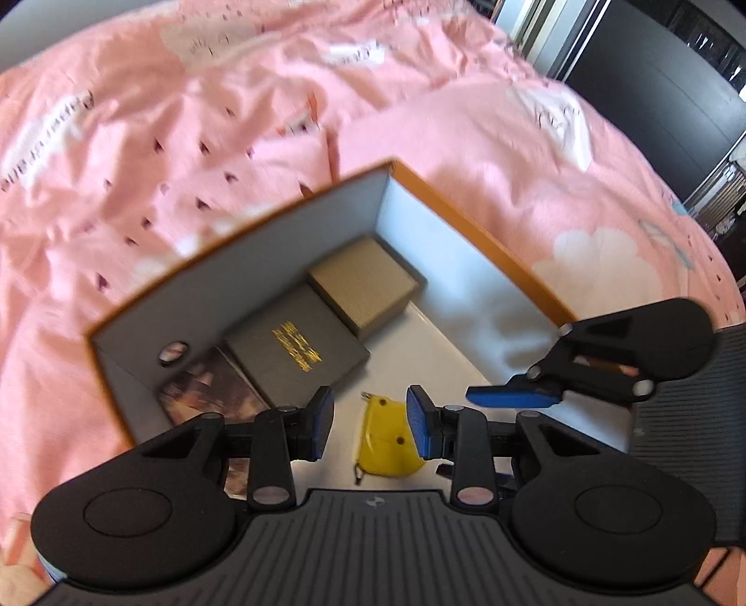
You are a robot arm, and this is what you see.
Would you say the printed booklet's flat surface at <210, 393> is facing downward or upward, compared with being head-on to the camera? up
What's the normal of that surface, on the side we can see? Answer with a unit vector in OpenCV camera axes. [0.20, -0.48, -0.85]
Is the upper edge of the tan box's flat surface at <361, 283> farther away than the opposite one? yes
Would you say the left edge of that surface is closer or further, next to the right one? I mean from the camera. closer
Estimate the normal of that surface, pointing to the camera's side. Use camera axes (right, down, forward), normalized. [0.20, -0.46, -0.87]
